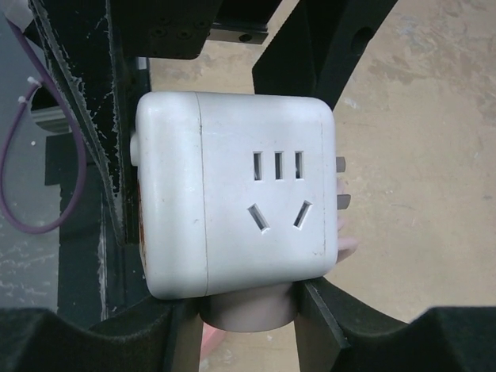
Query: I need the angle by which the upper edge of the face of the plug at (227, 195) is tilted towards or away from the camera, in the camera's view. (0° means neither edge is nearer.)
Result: 2 deg towards
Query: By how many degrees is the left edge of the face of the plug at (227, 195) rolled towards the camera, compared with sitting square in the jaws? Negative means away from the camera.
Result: 20
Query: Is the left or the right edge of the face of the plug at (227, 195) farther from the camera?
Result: right
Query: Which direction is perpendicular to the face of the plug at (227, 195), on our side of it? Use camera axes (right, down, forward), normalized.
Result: [0.34, 0.00, -0.94]
